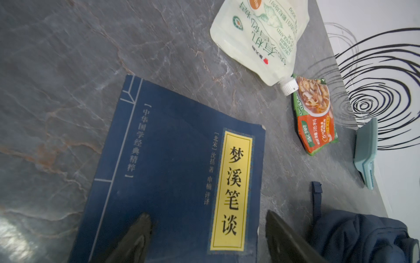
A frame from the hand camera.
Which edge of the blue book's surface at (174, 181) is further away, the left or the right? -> Right
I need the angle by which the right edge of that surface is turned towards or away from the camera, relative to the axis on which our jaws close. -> 27 degrees away
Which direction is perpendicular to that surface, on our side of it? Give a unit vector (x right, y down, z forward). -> (0.48, -0.15, -0.87)
